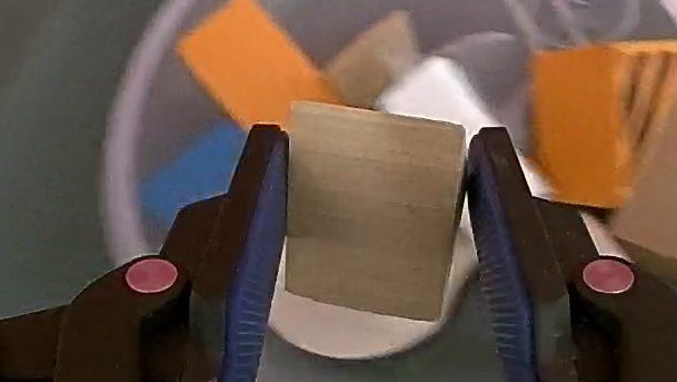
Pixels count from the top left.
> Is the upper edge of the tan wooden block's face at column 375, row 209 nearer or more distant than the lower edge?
Nearer
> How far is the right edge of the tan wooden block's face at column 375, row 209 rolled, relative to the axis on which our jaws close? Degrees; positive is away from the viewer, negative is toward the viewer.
-14
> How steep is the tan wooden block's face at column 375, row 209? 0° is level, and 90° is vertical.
52°
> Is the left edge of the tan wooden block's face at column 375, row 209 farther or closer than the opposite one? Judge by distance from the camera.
Farther
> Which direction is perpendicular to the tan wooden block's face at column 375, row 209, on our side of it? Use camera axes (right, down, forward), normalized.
(-0.29, 0.39, -0.88)
